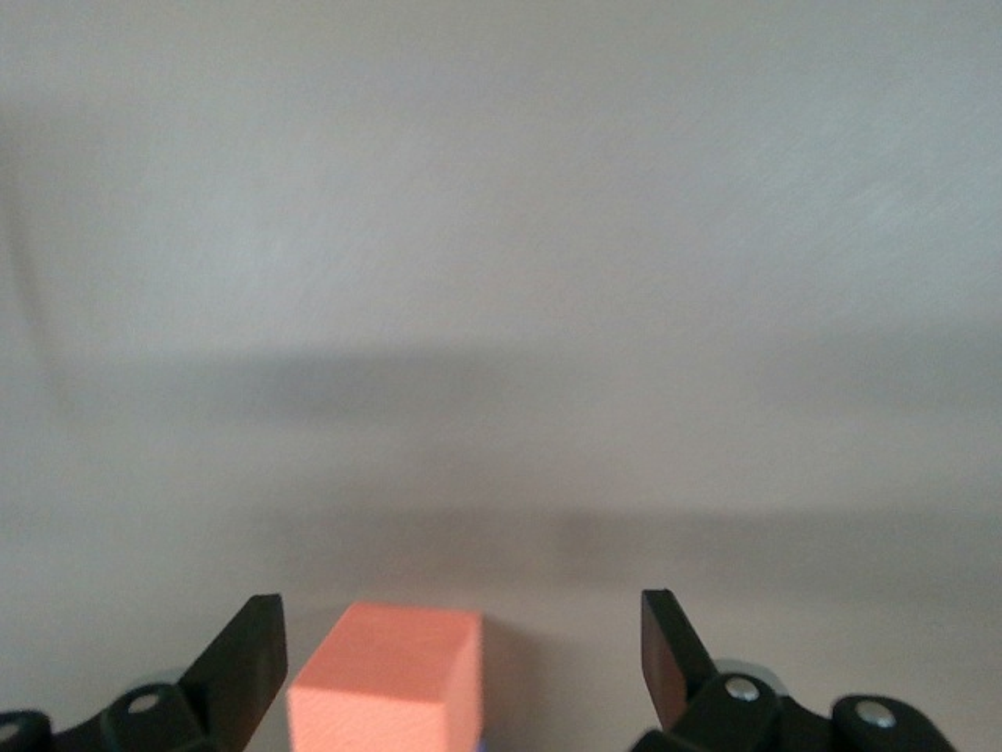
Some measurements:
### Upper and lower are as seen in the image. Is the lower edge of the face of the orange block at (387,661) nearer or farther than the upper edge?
nearer

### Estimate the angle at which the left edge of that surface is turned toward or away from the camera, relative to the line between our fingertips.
0°

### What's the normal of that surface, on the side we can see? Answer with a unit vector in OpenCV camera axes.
x=-0.01, y=-0.99, z=-0.12

